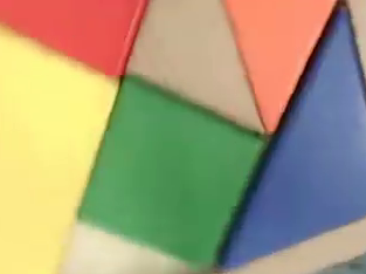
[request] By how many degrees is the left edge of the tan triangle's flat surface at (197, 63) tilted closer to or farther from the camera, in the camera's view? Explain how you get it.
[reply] Normal (right, down, forward): [0.09, 0.22, -0.97]
Result: closer to the camera by 7°
